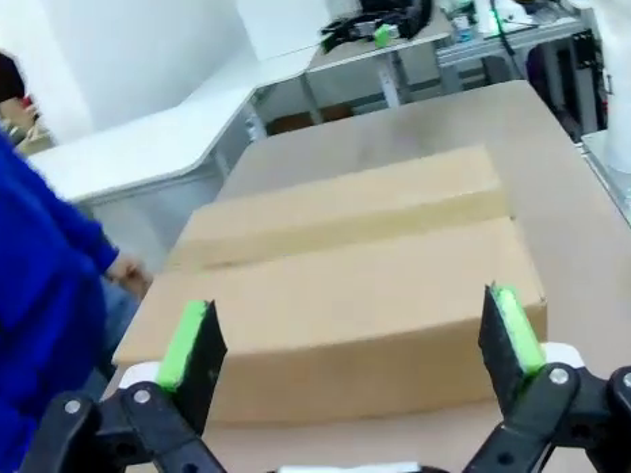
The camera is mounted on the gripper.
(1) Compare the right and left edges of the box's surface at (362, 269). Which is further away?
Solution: the left edge
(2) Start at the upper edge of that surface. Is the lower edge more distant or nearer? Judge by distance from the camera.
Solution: nearer
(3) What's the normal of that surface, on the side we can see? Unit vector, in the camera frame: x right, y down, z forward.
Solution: [-0.30, -0.78, -0.55]
